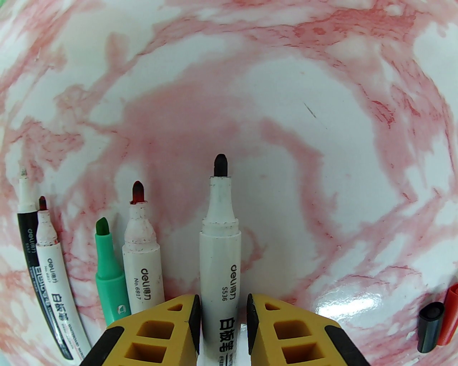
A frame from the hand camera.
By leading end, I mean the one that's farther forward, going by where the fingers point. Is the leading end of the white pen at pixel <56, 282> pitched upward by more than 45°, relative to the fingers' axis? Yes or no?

Yes.

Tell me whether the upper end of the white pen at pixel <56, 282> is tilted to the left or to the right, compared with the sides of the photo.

Left.

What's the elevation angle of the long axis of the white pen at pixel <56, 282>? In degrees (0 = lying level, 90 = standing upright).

2°.

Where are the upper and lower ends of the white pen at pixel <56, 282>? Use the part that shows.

<41, 196> and <87, 362>

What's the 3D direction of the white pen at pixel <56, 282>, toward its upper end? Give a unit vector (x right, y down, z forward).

(-0.06, -1.00, -0.02)

